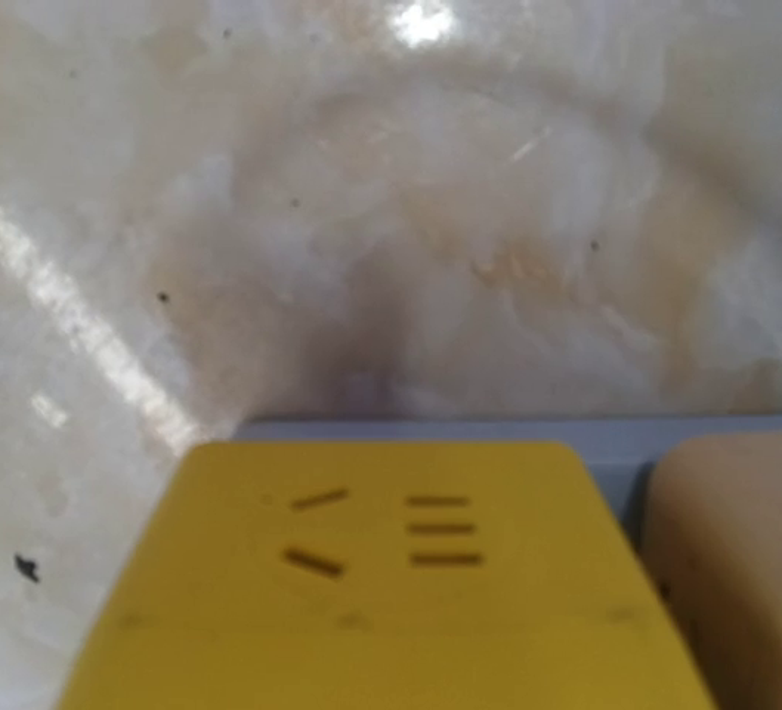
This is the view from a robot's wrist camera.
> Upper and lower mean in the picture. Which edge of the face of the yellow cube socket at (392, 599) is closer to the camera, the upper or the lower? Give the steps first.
Normal (right, down, forward): (0.02, -0.95, -0.31)
Result: the lower edge
